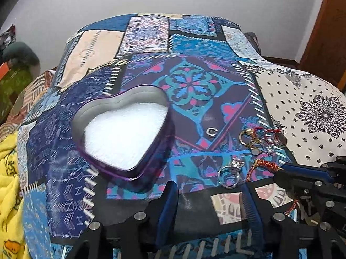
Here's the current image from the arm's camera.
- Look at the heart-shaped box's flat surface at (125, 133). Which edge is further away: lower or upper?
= upper
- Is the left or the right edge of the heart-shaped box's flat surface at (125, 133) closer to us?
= right
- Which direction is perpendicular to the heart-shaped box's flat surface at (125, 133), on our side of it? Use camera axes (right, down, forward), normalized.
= [-0.11, -0.74, -0.66]
